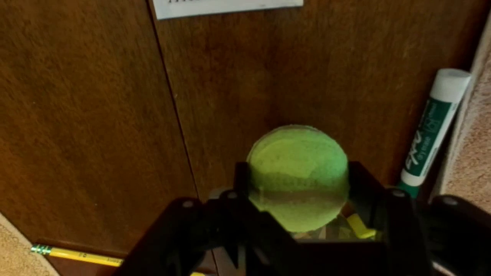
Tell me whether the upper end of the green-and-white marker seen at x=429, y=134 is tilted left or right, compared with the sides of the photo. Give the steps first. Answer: Ends: upper x=457, y=69; lower x=405, y=194
Result: right
